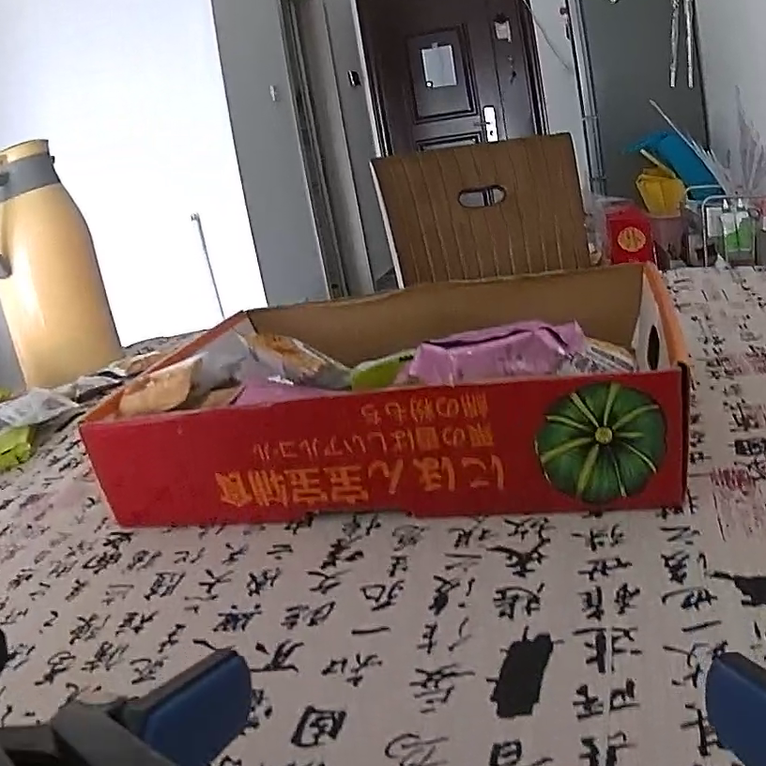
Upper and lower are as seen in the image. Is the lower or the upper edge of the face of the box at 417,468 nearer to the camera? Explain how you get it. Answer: Normal (right, down, forward): (-0.27, 0.40, -0.88)
Result: The upper edge
